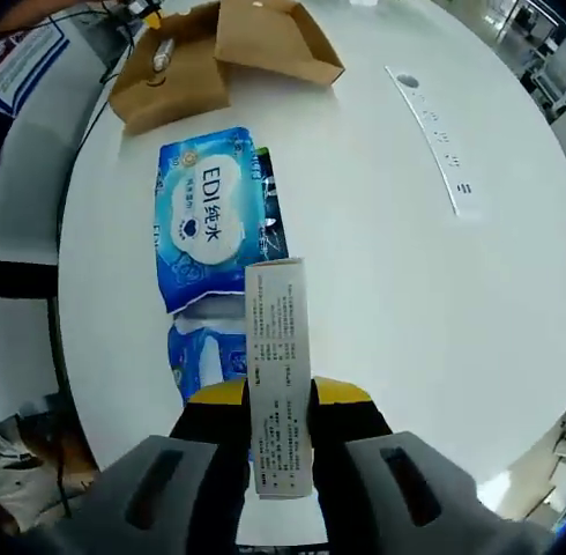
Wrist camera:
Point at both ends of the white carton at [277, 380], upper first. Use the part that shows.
[274, 259] and [280, 498]
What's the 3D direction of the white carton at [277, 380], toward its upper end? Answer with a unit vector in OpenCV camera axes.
(-0.03, -0.96, 0.28)
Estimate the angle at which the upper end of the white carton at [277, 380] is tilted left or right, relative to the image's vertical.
1 degree left
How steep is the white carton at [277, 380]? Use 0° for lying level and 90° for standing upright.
9 degrees
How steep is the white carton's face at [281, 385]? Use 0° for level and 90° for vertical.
9 degrees
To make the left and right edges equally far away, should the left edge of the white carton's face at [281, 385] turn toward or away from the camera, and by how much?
turn it 4 degrees toward the camera
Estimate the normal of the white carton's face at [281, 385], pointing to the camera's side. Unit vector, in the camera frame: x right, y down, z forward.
(-0.05, -0.27, -0.96)
